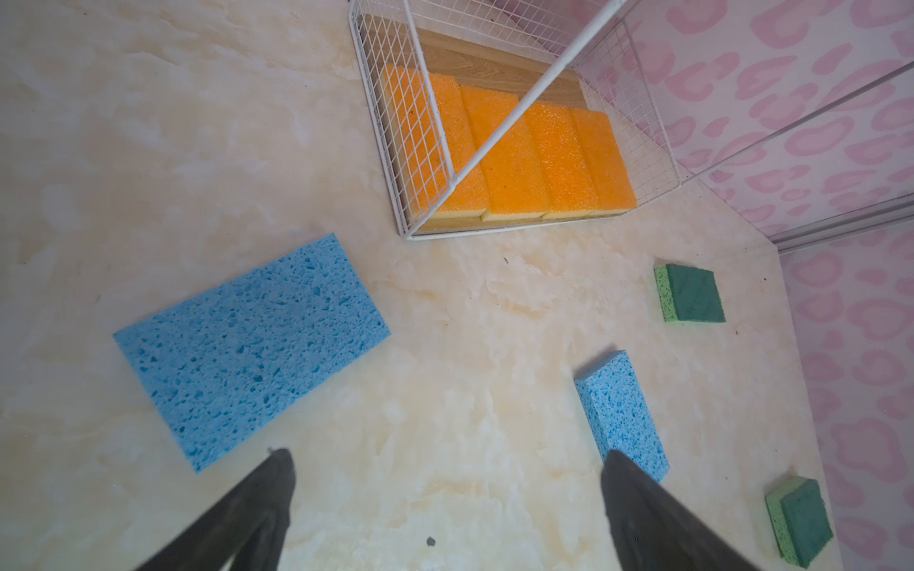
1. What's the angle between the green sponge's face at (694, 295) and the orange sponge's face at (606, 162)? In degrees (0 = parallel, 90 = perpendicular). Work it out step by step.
Normal (right, down, forward): (0.48, -0.22, -0.85)
Other normal: (0.49, -0.23, -0.84)
Result: 1°
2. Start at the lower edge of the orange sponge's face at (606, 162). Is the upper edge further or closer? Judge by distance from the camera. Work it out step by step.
Normal (right, down, forward): (0.49, -0.23, -0.84)
Result: Further
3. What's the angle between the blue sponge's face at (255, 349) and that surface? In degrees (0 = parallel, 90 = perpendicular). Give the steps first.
Normal (right, down, forward): (0.50, -0.25, -0.83)
Other normal: (0.49, -0.23, -0.84)
Result: 1°
